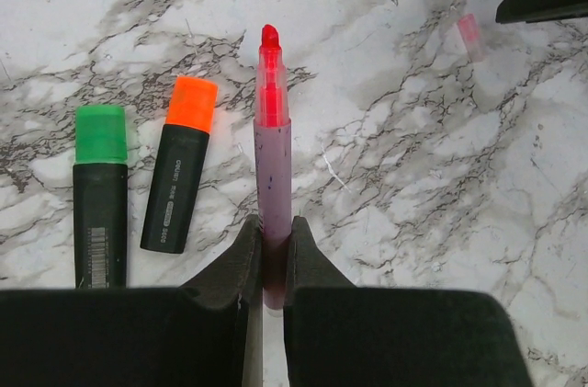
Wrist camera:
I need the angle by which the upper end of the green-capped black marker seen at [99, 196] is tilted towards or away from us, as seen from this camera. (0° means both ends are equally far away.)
away from us by 6 degrees

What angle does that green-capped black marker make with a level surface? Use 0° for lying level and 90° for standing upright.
3 degrees

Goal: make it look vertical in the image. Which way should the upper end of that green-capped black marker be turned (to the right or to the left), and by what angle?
0 degrees

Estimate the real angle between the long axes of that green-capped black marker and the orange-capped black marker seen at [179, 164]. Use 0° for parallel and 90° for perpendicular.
12 degrees

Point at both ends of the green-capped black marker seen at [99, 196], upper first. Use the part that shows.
[99, 104] and [99, 289]

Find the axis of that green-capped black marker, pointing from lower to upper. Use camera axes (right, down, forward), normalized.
x=-0.07, y=-0.99, z=0.09

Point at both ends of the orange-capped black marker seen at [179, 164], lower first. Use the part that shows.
[162, 252] and [196, 77]

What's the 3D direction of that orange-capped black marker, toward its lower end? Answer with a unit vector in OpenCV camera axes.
x=-0.13, y=0.98, z=-0.14

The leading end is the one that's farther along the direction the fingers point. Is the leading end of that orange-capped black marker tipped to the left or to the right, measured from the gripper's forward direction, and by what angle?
to the right by 9 degrees

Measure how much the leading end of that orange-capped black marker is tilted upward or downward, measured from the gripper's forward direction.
upward by 30 degrees

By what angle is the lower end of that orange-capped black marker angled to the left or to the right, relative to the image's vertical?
to the left by 11 degrees

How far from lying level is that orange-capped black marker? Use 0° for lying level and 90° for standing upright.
3 degrees

